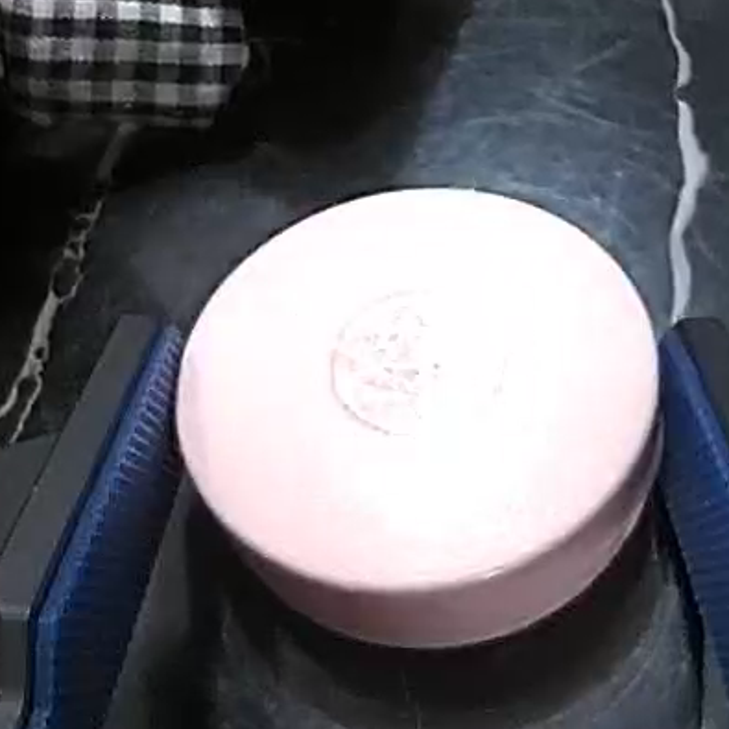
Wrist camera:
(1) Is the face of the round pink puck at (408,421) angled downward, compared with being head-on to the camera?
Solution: No.
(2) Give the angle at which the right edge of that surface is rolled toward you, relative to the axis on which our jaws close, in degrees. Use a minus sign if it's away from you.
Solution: 6
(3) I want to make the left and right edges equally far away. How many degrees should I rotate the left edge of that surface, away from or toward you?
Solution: Turn it toward me by 7°.
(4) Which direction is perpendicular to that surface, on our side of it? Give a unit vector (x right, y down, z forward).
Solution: x=-0.14, y=-0.52, z=-0.84
